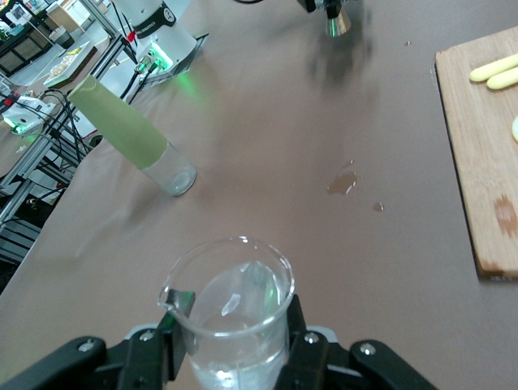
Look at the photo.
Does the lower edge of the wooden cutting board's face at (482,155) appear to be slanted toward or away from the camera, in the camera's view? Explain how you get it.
Normal (right, down, forward): x=-0.49, y=-0.55, z=-0.68
Result: Toward the camera.
